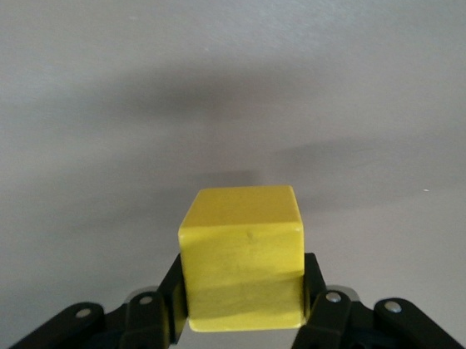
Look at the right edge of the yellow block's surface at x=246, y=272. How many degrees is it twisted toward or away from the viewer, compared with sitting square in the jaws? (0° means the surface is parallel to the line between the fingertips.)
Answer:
0°
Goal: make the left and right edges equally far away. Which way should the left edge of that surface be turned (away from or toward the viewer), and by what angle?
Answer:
Turn it 3° toward the viewer
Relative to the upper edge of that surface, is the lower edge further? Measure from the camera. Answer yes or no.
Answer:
Yes
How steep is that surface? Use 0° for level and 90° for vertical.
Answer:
8°
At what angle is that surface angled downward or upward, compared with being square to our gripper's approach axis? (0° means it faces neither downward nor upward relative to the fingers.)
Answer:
3° down
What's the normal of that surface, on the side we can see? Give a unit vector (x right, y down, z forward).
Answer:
(-0.10, 0.25, -0.96)
